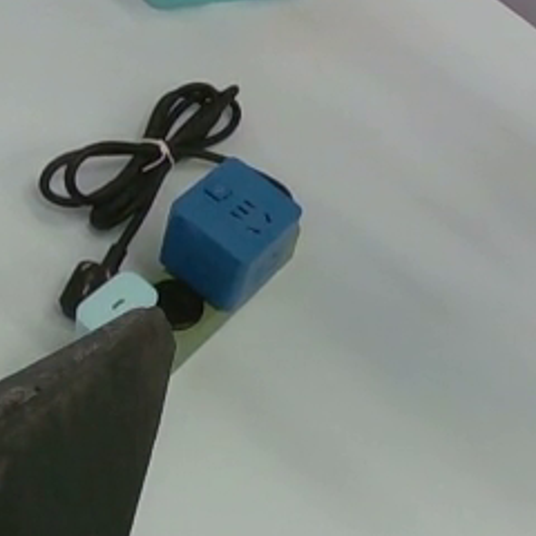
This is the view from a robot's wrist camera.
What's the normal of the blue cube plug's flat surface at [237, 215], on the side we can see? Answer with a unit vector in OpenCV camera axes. [0.18, -0.52, -0.83]
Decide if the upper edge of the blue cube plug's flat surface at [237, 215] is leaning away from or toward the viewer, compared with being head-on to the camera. Away
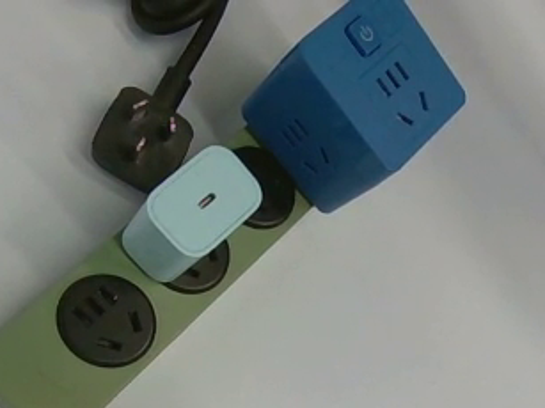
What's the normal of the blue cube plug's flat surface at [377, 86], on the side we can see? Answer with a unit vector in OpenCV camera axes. [0.36, -0.28, -0.89]
